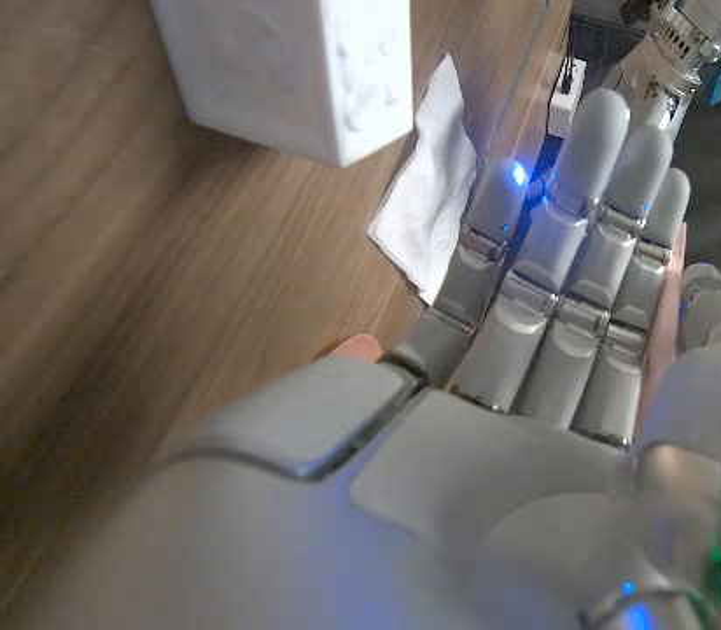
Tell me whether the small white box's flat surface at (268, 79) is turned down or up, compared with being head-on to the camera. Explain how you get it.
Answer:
Normal (right, down, forward): [-0.48, 0.63, -0.61]
Result: Down
